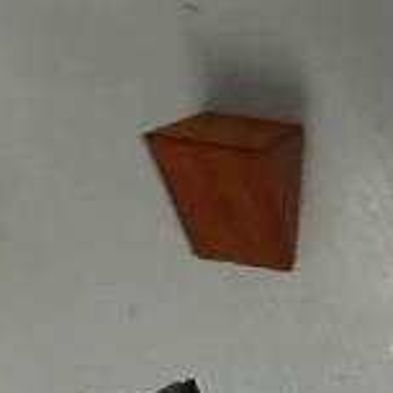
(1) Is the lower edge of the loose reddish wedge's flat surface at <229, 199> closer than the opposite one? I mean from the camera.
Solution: no
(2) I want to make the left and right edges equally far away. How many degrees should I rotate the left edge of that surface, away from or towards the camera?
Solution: turn it 11° towards the camera
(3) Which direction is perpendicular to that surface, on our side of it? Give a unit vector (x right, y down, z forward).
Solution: [-0.14, 0.74, -0.65]
